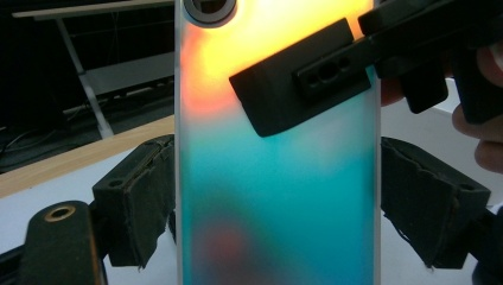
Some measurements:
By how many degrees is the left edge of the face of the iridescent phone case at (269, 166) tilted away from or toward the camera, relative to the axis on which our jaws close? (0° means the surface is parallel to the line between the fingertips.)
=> 0 deg
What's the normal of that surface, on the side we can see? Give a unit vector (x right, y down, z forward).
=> [0.01, -0.07, -1.00]
